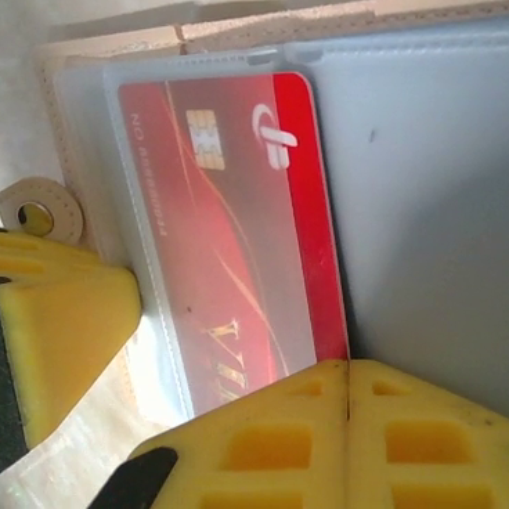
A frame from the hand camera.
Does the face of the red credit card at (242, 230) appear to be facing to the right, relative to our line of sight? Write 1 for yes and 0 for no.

0

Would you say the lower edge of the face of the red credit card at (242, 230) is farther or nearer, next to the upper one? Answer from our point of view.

farther

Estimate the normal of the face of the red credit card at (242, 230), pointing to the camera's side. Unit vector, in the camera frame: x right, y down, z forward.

(-0.73, 0.34, -0.59)

